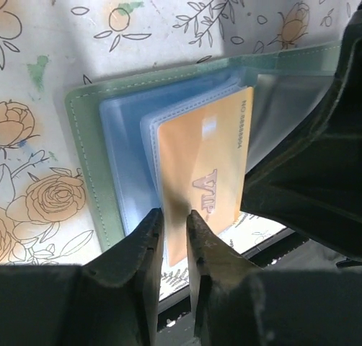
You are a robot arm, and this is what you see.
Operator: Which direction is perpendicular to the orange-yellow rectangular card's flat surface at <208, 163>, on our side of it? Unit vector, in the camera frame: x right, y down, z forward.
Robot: x=0.59, y=0.43, z=-0.68
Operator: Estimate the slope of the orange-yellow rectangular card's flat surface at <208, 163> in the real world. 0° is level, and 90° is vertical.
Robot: 9°
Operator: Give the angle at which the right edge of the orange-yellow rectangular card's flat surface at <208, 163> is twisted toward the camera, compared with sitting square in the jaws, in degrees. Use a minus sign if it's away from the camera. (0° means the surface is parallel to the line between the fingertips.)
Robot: -36
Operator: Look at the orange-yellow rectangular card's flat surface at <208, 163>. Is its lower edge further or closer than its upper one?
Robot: further
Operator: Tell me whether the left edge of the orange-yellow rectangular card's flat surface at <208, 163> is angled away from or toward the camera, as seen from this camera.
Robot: toward the camera
